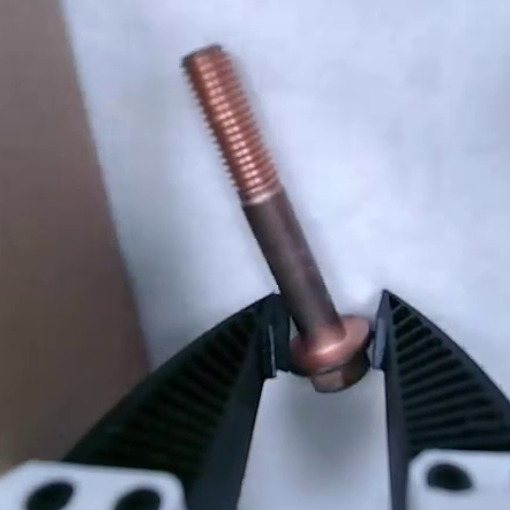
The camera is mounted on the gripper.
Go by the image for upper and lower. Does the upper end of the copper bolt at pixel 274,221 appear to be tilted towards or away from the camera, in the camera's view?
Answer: towards
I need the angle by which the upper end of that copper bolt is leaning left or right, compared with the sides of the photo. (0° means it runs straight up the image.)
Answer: 23 degrees left
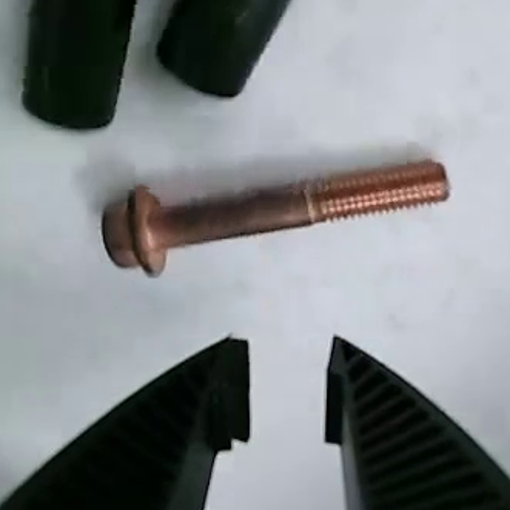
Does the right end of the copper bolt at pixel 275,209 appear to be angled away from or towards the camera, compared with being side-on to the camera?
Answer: towards
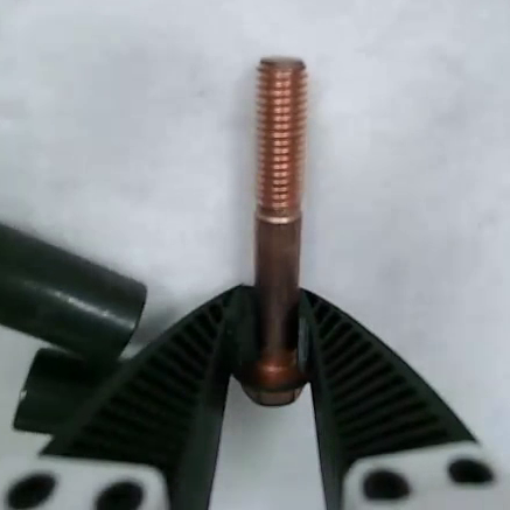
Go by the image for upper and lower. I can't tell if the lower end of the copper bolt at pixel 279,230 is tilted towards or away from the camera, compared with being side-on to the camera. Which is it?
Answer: away
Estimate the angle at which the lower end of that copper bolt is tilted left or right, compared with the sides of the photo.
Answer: 2 degrees left
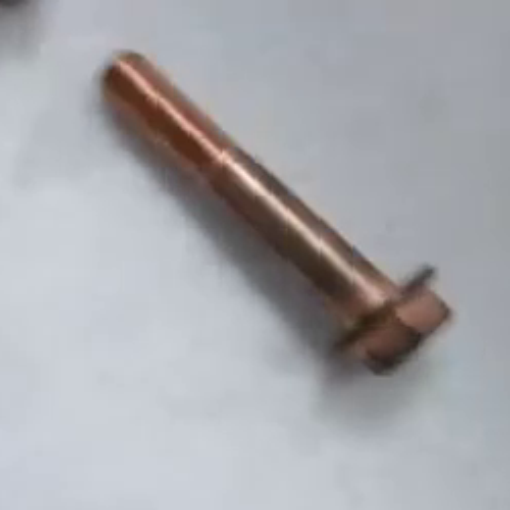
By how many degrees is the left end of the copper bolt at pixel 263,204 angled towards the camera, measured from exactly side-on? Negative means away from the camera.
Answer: -8
